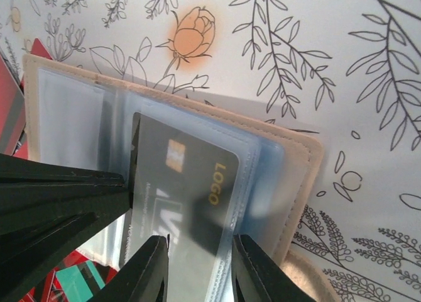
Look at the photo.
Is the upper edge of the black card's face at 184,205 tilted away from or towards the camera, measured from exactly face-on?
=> towards
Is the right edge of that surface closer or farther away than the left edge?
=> closer
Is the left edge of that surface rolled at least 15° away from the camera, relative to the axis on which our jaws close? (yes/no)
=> yes
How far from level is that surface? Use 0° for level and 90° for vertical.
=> 2°
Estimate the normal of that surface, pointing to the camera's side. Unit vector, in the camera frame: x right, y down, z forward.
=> x=-0.52, y=0.17, z=-0.84
